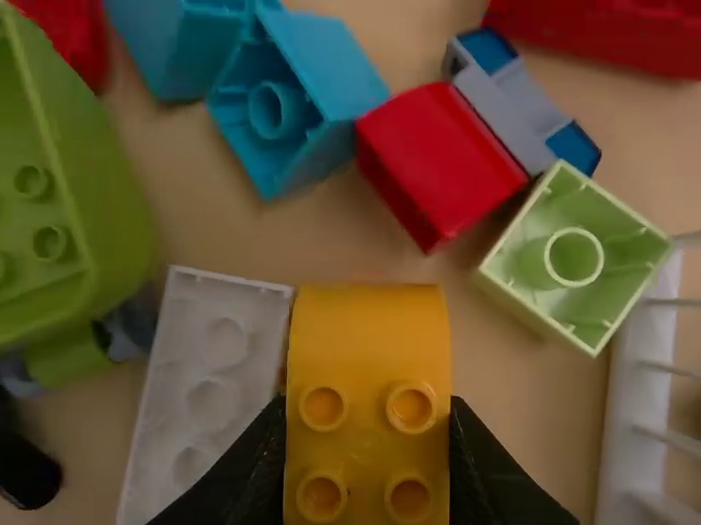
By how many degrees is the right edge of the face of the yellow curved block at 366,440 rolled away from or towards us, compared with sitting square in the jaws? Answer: 0 deg
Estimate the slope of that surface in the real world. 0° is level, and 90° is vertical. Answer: 4 deg
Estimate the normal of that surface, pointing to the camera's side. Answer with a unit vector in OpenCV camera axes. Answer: (-0.03, -0.13, -0.99)
